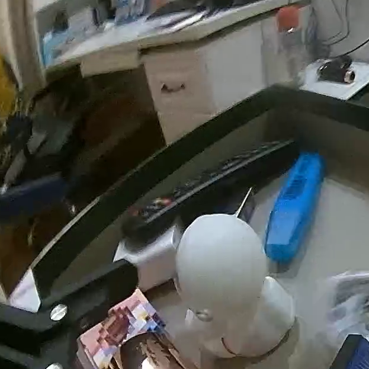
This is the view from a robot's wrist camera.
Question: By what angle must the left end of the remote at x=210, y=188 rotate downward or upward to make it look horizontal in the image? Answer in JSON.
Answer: {"turn": "up", "degrees": 27}

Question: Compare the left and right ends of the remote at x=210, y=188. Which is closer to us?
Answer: The left end.

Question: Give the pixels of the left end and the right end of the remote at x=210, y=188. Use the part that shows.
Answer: x=124, y=236 and x=300, y=147

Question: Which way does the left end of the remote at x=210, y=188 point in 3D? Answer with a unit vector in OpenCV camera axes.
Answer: (-0.86, 0.37, -0.35)

